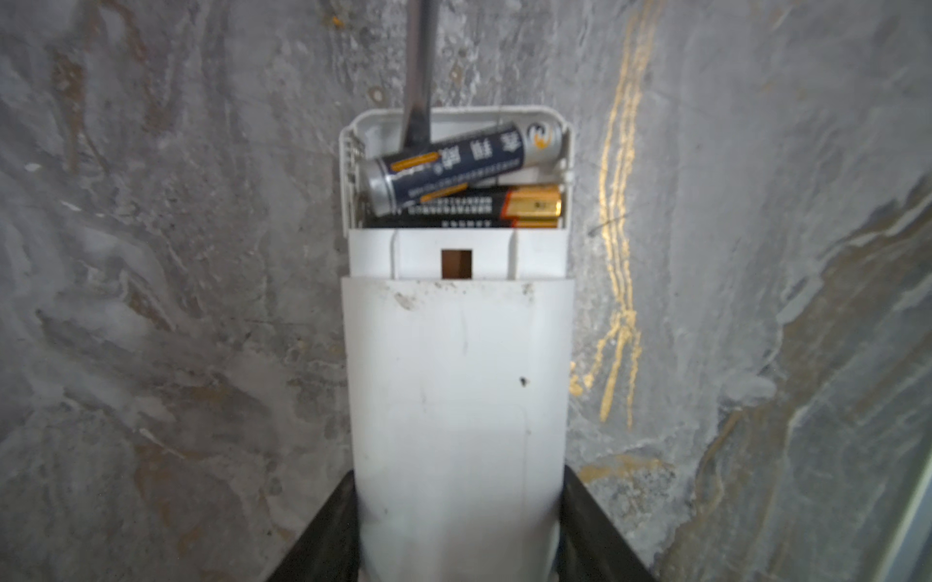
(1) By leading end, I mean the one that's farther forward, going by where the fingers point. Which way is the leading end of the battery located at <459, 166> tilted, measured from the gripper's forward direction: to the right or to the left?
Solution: To the right.
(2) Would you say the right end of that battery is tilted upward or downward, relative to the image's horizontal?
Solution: Upward.
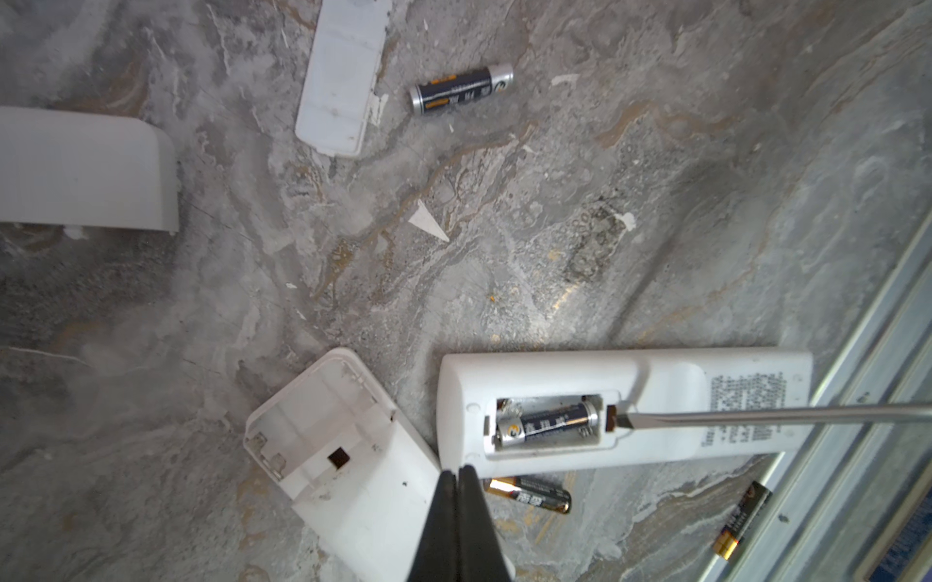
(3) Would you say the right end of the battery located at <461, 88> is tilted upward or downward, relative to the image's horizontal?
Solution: Upward.
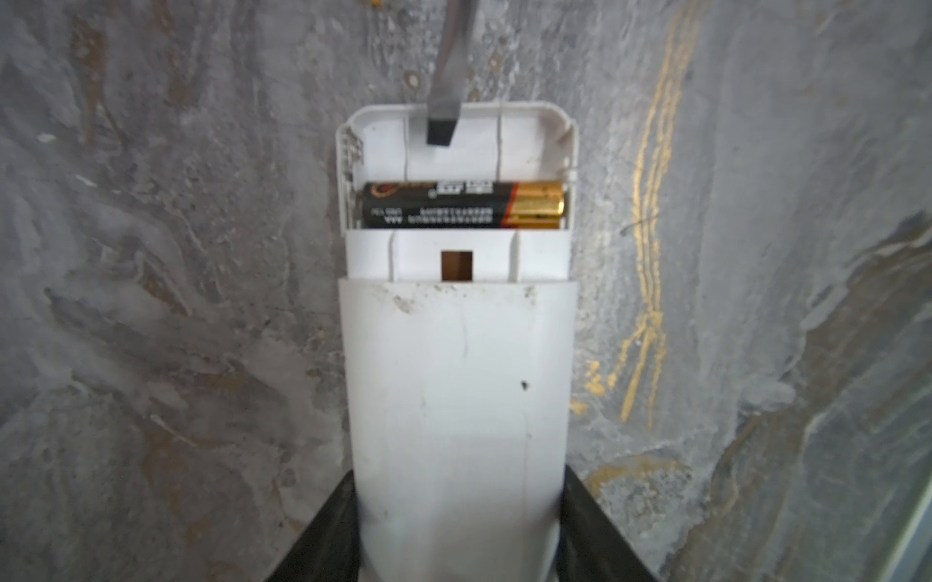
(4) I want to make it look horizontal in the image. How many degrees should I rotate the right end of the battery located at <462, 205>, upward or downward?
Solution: Turn it 1° upward.
